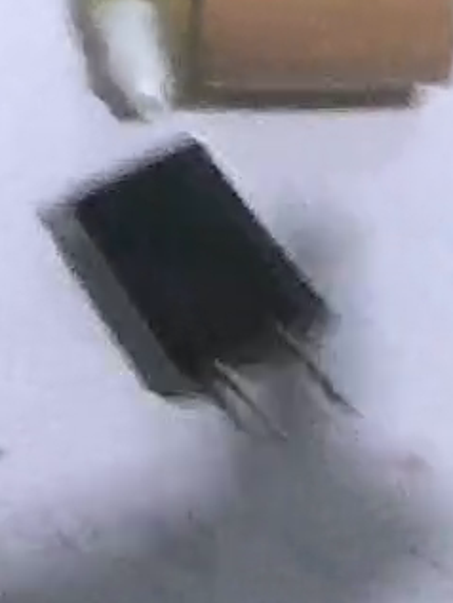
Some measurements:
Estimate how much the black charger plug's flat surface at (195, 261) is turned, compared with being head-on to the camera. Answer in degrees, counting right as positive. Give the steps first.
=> Normal (right, down, forward): [-0.05, -0.20, -0.98]
Result: -4
